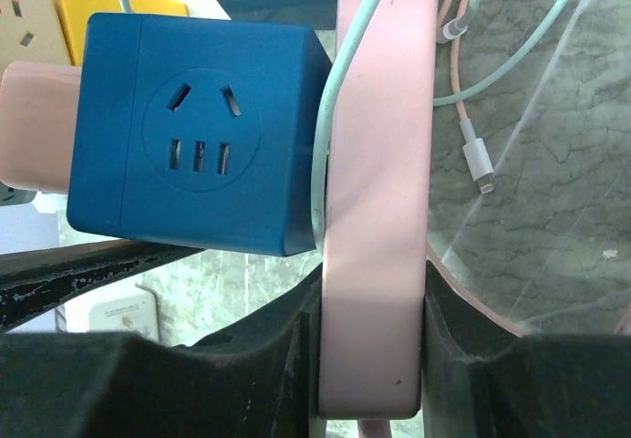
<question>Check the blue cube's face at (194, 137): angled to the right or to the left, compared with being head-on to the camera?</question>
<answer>left</answer>
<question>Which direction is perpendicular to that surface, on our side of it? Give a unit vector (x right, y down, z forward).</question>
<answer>(-0.26, 0.00, -0.97)</answer>
